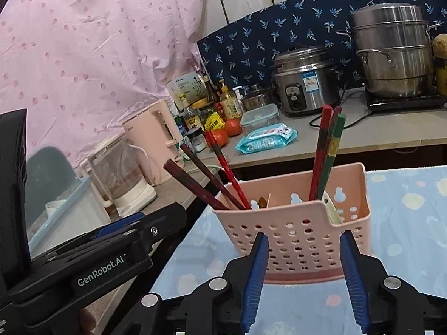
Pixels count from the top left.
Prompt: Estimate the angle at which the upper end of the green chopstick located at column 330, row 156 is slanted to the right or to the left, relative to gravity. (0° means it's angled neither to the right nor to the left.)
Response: 22 degrees right

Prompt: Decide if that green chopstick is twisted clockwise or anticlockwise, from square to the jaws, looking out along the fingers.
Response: Clockwise

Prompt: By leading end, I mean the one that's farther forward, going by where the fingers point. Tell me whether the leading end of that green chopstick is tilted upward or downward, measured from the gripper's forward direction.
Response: Down

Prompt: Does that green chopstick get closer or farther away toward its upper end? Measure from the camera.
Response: Closer

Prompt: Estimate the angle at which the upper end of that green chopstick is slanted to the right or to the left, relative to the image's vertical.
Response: 16 degrees right

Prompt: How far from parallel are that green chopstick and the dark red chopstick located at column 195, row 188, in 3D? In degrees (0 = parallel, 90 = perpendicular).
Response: 41 degrees

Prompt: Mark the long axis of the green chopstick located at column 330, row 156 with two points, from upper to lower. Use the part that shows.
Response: column 342, row 113 and column 317, row 200

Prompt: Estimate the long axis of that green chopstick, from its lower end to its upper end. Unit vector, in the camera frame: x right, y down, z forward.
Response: (-0.05, -0.78, -0.62)

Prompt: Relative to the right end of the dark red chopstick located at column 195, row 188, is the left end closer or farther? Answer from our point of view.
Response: Closer

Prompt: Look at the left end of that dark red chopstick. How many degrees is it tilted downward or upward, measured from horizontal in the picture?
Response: 40 degrees up

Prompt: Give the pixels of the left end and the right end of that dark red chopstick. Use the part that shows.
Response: column 165, row 162 and column 226, row 213

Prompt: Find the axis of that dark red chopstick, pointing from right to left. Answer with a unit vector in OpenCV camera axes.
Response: (-0.69, -0.63, -0.36)

